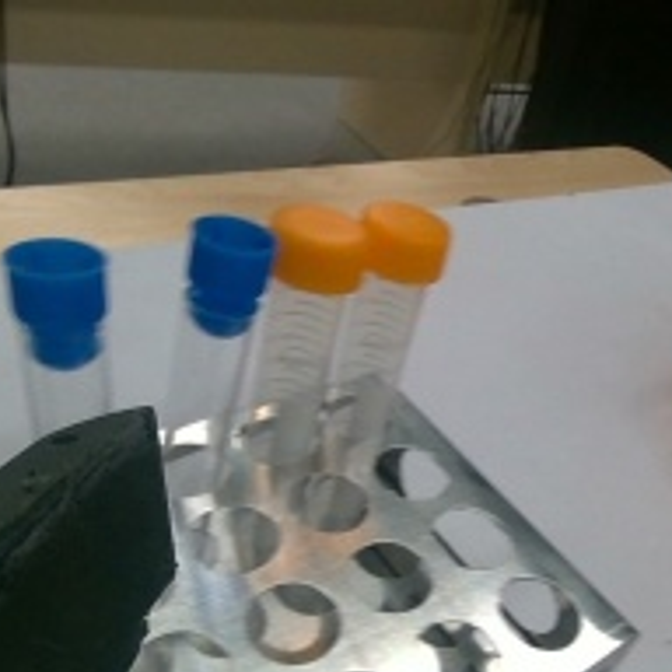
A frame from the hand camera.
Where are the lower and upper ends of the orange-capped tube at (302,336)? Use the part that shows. (279,463) and (326,207)
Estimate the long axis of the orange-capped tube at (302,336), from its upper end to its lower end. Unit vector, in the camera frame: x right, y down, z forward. x=-0.18, y=0.83, z=0.53
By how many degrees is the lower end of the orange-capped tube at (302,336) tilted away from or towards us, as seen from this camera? 33° away from us.
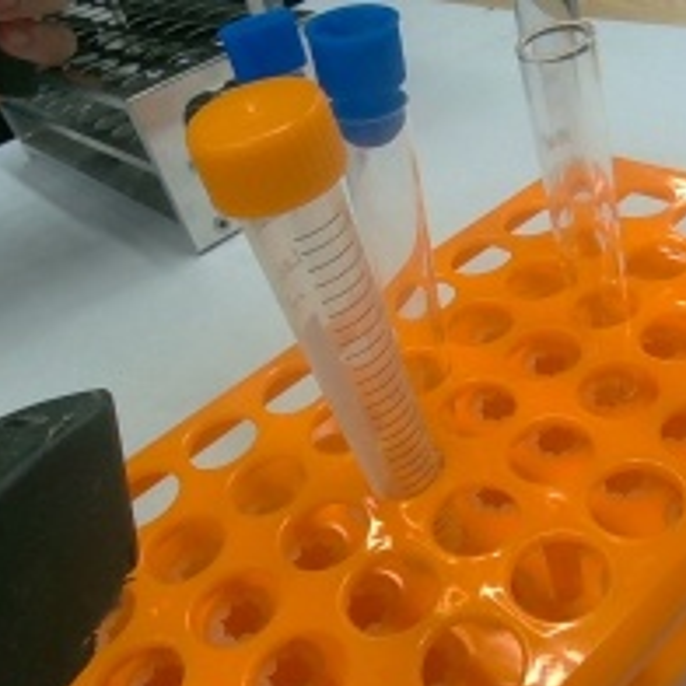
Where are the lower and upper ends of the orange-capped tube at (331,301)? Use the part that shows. (411,495) and (243,86)
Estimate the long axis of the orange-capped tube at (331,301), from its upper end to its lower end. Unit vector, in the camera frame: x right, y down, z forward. x=0.29, y=0.70, z=0.65
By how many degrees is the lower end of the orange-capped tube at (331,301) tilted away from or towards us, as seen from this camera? 41° away from us.
